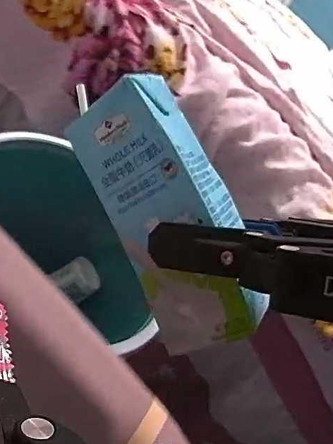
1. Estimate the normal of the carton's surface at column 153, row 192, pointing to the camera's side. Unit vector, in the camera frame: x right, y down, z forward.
x=-0.25, y=0.15, z=-0.96
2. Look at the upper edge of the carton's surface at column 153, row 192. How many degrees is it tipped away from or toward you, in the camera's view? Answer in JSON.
{"direction": "toward", "degrees": 5}
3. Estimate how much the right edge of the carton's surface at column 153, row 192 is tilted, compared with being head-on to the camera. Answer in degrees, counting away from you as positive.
-16
